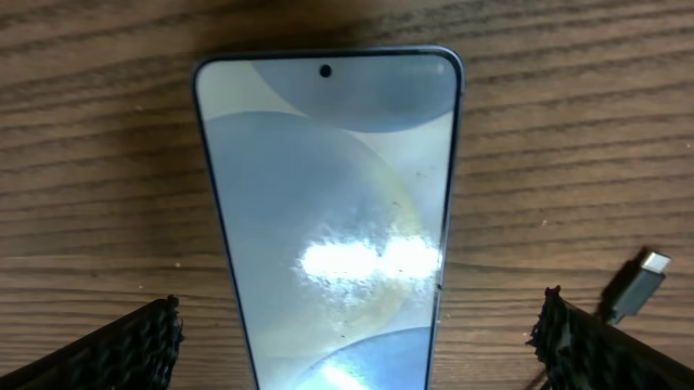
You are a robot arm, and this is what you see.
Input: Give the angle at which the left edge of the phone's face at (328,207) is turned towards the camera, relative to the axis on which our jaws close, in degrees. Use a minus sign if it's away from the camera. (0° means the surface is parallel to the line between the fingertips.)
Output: 0
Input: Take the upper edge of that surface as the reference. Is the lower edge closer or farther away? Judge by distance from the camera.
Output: farther away
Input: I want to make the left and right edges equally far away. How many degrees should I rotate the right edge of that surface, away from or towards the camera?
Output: turn it away from the camera by 3 deg
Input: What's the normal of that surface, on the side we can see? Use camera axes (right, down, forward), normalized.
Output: x=0.00, y=0.43, z=-0.90
